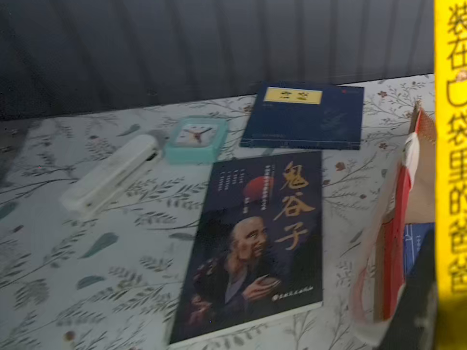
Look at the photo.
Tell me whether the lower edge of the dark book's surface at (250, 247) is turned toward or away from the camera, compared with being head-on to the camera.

toward the camera

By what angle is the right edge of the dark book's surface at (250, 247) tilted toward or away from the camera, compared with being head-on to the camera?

9° toward the camera

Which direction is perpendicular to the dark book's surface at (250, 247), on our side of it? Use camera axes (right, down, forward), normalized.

x=-0.15, y=-0.57, z=-0.80

